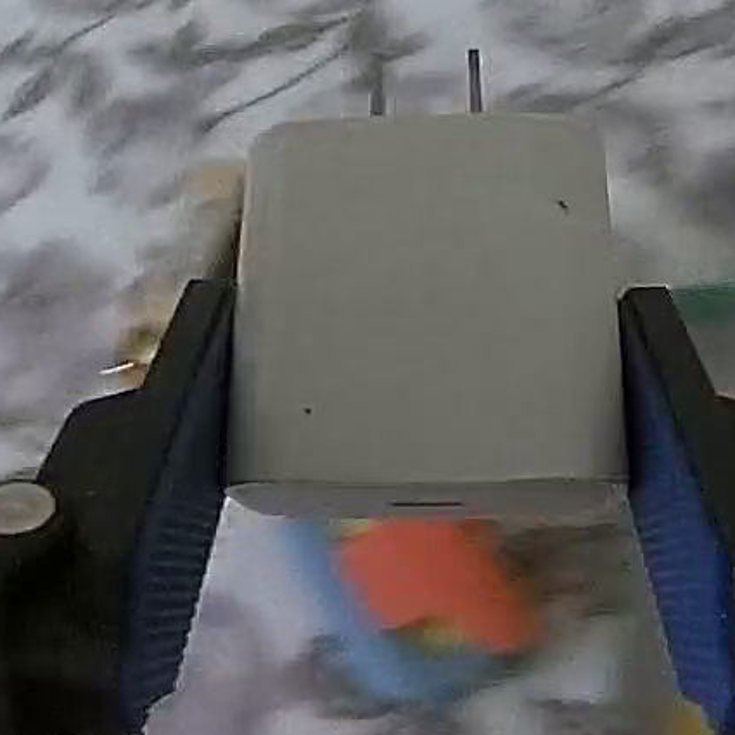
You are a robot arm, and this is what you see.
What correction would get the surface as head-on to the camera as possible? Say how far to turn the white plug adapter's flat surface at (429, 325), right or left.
turn it right by 2 degrees
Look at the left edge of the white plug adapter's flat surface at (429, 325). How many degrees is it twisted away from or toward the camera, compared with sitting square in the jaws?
away by 3 degrees
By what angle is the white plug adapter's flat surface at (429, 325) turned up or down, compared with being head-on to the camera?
up by 15 degrees
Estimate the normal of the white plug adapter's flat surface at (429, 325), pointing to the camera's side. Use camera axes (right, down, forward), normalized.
[-0.10, -0.22, -0.97]
